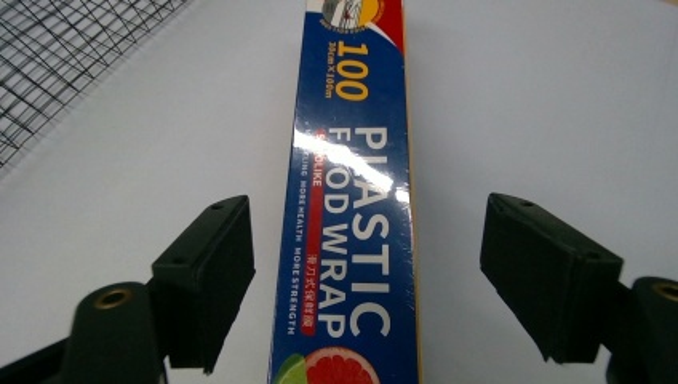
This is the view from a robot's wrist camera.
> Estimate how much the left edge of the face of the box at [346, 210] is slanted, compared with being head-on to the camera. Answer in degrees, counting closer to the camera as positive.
-4
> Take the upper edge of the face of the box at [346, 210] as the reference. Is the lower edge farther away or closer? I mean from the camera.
Closer.
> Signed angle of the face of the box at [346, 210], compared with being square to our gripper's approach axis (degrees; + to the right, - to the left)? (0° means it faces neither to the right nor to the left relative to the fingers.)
-7
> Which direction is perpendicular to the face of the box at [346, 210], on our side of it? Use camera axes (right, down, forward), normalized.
x=-0.09, y=-0.39, z=-0.92
